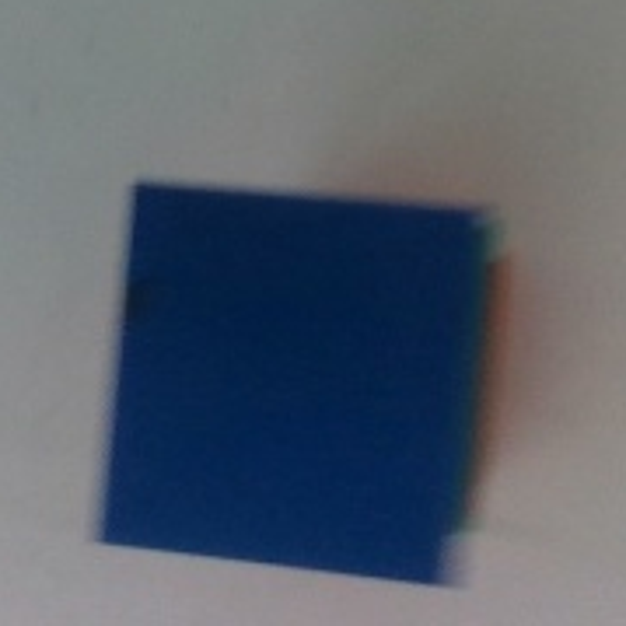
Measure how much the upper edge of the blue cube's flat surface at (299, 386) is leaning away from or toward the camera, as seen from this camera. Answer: 3° toward the camera
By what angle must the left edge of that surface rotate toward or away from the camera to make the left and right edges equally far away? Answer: Turn it 1° toward the camera
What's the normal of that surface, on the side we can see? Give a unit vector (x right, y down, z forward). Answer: (-0.01, 0.01, -1.00)
